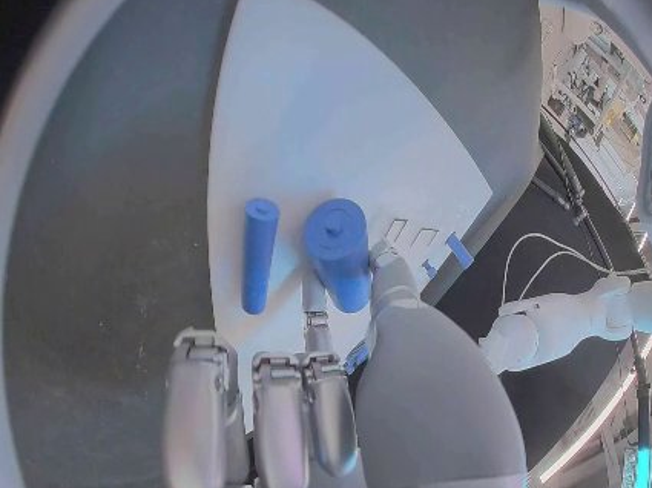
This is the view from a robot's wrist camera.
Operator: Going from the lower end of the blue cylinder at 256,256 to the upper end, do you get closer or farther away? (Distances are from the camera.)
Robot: Closer
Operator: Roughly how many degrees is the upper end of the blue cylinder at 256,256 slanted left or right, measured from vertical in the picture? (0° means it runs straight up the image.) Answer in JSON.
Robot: {"direction": "right", "degrees": 6}
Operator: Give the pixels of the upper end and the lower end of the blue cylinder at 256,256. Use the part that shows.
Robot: 264,198 and 252,313
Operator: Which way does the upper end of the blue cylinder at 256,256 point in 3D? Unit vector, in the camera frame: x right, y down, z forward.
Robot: [0.33, -0.78, -0.53]
